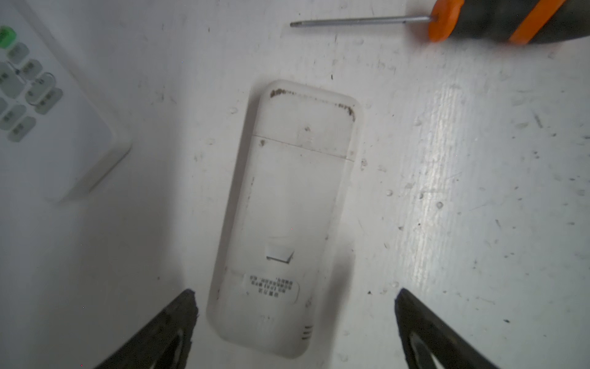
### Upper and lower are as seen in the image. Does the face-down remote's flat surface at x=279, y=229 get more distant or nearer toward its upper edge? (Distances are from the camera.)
Nearer

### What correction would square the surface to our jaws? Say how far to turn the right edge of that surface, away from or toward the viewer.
Turn it 2 degrees away from the viewer

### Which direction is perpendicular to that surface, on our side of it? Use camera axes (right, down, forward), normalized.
[-0.01, 0.08, -1.00]

